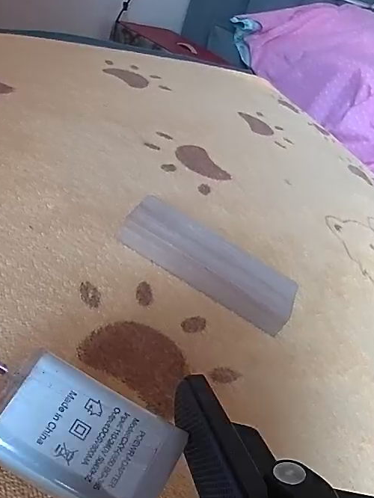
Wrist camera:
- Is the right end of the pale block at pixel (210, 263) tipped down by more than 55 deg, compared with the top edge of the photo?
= nope
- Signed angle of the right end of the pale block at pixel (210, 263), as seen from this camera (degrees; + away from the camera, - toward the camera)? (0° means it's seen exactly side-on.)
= -1
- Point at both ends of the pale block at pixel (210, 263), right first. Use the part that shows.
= (289, 318) and (129, 210)
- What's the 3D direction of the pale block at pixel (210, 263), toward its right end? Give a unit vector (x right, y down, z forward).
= x=0.84, y=0.55, z=-0.07
